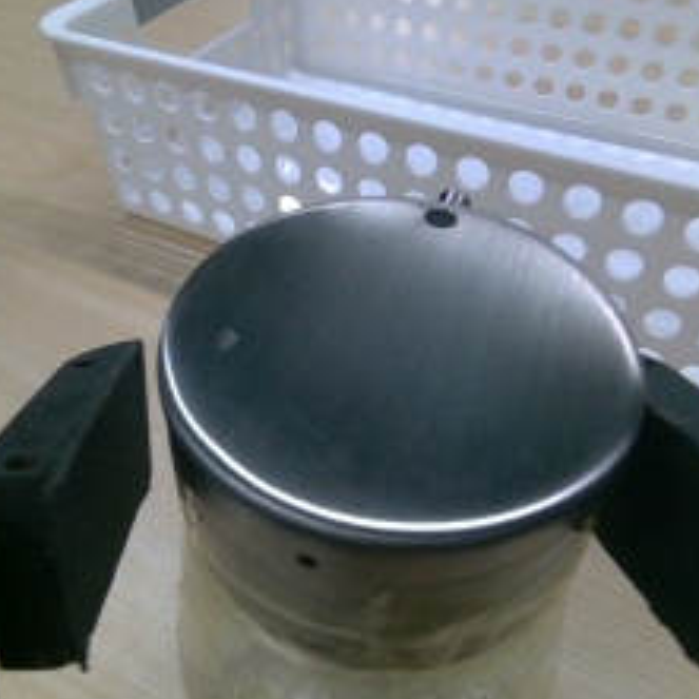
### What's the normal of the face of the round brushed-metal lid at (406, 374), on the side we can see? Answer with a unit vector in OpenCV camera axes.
(0.04, -0.67, -0.74)

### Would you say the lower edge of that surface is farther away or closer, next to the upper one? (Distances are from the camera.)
Closer.

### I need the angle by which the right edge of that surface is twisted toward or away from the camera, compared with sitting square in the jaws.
1 deg toward the camera.

